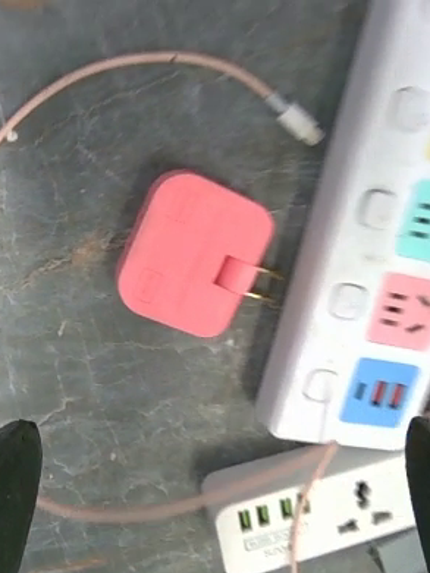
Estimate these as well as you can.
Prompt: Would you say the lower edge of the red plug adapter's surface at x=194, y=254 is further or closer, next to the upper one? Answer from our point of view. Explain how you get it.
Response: Normal (right, down, forward): (0.24, 0.27, -0.93)
Result: Further

